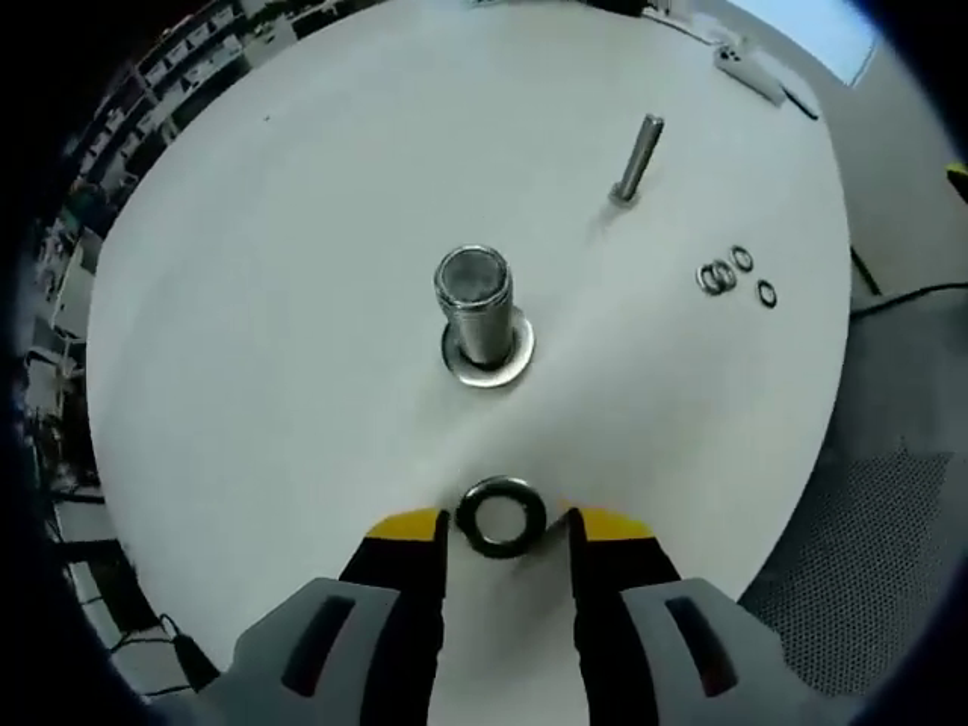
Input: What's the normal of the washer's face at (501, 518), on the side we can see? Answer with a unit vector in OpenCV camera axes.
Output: x=-0.08, y=-0.24, z=-0.97
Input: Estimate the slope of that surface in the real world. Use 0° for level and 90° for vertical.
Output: 0 degrees
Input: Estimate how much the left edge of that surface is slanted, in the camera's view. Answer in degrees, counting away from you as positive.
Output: 1
